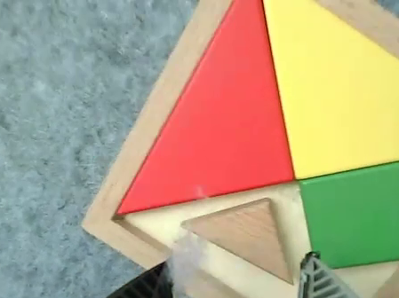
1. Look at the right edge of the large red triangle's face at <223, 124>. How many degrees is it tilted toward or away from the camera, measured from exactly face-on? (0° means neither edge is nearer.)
5° toward the camera
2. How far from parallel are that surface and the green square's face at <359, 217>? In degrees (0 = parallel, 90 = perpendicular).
2°
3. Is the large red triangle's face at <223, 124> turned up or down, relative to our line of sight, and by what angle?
3° down
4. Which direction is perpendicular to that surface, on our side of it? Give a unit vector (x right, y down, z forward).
(-0.15, 0.10, -0.98)
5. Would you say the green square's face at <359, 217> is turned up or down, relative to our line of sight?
down
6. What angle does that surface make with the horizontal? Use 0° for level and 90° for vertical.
1°
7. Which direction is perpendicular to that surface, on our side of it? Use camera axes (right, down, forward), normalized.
(-0.12, 0.12, -0.98)
